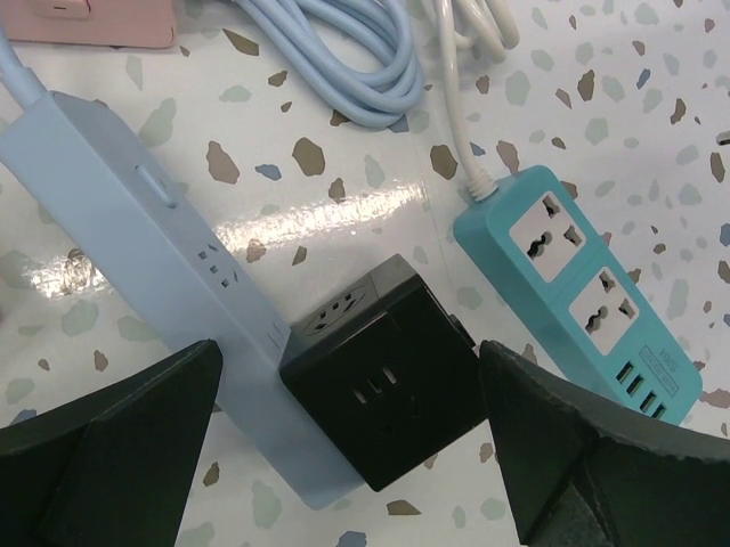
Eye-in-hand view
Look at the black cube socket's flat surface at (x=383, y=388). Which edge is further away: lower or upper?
Lower

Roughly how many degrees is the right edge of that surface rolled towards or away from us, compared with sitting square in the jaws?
3 degrees away

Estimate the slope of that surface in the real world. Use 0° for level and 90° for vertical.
19 degrees

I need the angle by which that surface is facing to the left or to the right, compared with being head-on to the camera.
6 degrees right

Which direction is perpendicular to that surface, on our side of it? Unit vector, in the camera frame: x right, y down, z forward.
x=0.06, y=0.20, z=-0.98

